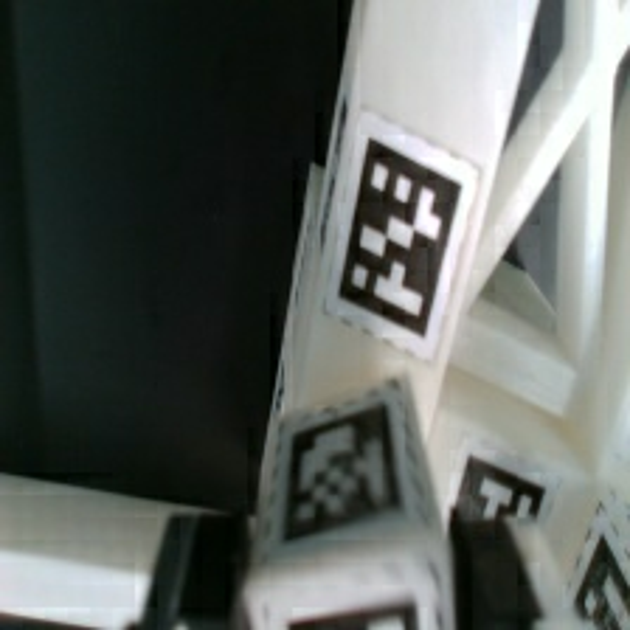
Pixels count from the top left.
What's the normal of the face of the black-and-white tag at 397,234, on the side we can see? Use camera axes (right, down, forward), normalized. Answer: x=-0.01, y=0.39, z=-0.92
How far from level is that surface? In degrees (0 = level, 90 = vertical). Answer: 2 degrees.
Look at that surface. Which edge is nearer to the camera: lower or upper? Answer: Upper.
